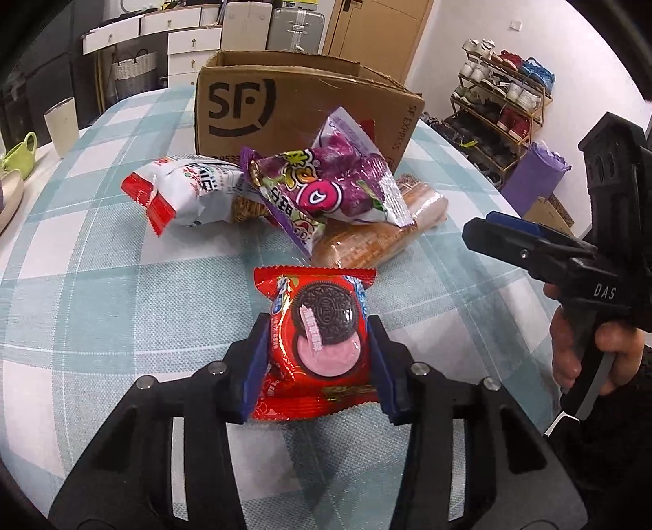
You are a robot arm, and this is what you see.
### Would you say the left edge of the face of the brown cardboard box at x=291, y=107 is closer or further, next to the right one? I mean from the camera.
Closer.

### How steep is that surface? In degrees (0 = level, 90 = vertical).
89 degrees.

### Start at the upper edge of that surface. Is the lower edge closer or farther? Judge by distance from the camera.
Farther.

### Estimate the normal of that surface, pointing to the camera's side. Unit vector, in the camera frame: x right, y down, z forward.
(0.25, 0.81, -0.53)

